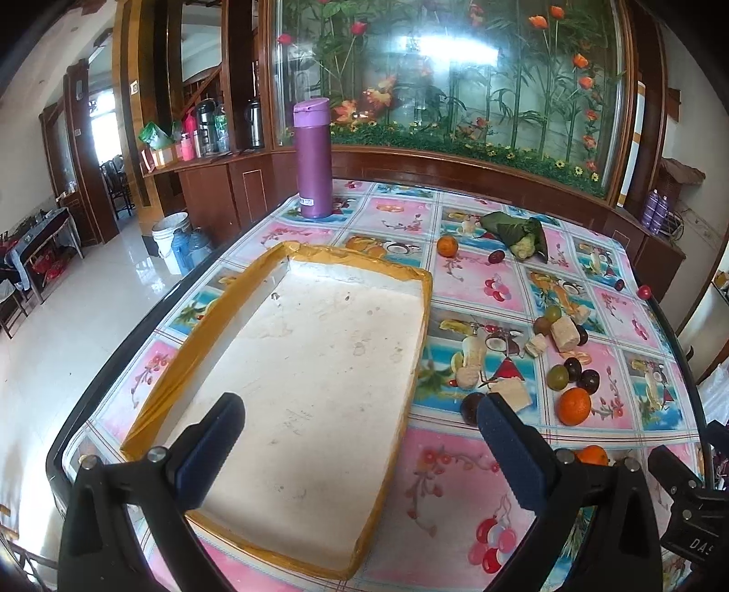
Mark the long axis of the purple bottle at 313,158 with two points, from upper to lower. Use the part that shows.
311,98 and 318,218

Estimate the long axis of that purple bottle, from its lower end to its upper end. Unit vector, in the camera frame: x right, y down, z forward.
x=0.01, y=-0.76, z=-0.64

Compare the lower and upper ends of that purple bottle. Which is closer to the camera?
Upper

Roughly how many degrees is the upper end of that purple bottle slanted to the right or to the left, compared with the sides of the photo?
Left by 3 degrees

